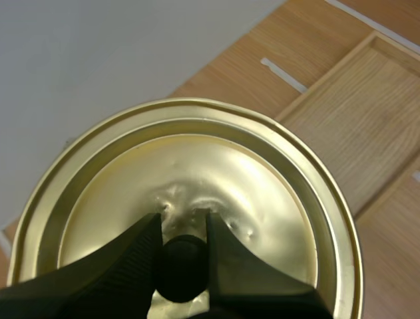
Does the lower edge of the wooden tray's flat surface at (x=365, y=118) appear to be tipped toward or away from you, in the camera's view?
toward
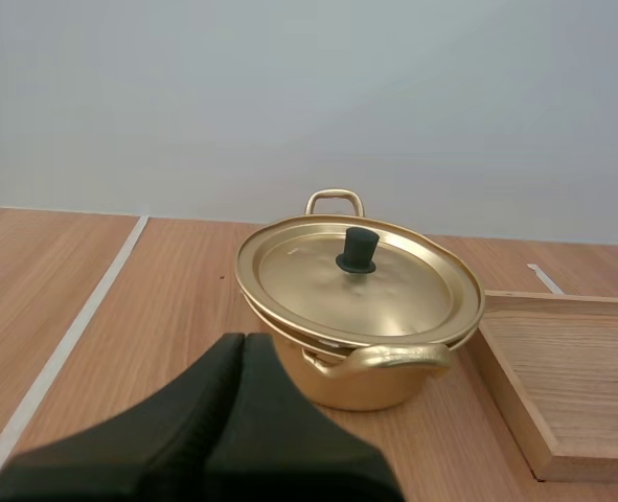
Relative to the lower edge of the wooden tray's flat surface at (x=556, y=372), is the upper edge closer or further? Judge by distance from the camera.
further
